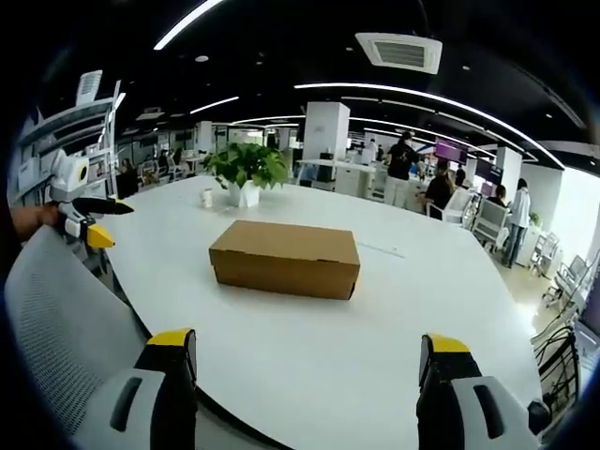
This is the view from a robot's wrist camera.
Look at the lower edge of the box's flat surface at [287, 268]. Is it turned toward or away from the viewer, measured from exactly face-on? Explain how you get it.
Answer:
Normal (right, down, forward): [-0.12, 0.40, -0.91]
Result: Away from the viewer.
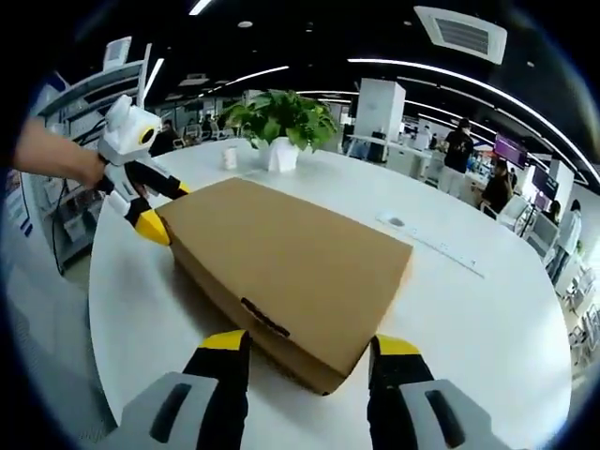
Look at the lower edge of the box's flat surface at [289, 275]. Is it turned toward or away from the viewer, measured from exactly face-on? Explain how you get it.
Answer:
Normal (right, down, forward): [0.04, -0.85, -0.53]
Result: Toward the viewer.
